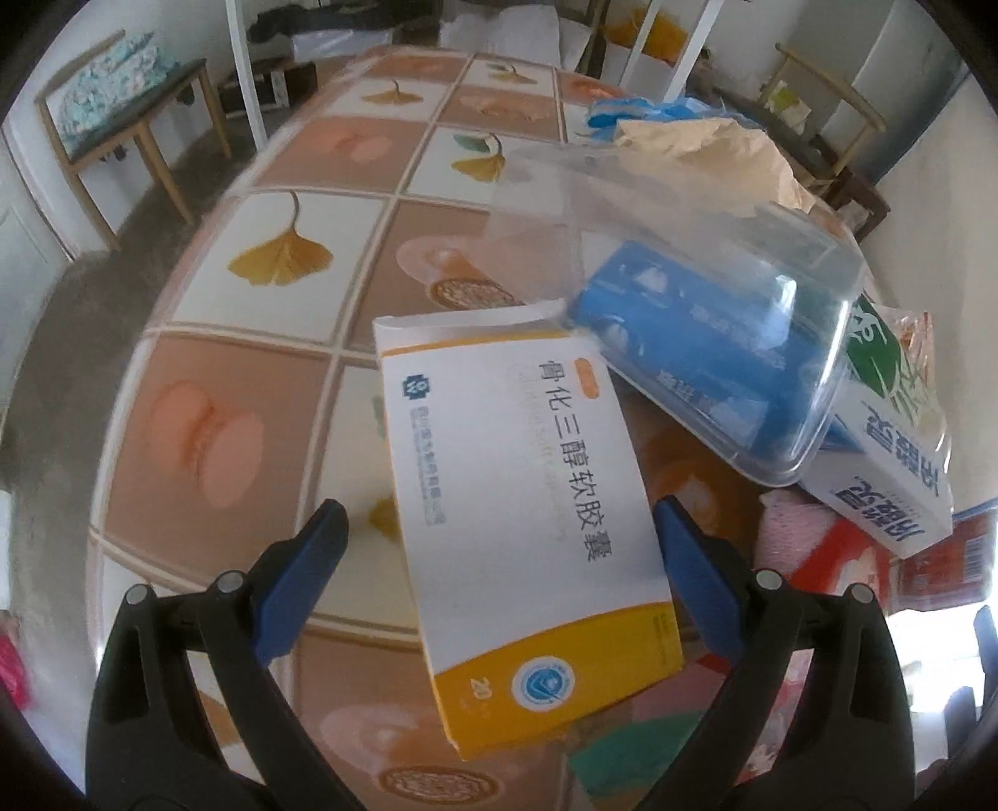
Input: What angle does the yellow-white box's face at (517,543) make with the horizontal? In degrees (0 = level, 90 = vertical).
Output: 6°.
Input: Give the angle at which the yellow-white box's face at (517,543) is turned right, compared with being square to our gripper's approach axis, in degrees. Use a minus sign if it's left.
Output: 7
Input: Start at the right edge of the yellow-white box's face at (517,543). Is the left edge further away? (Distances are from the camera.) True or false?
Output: False.
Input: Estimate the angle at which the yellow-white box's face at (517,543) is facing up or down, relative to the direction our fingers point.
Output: 41° up.
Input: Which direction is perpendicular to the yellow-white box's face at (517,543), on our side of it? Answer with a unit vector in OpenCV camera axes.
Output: x=0.11, y=-0.42, z=-0.90
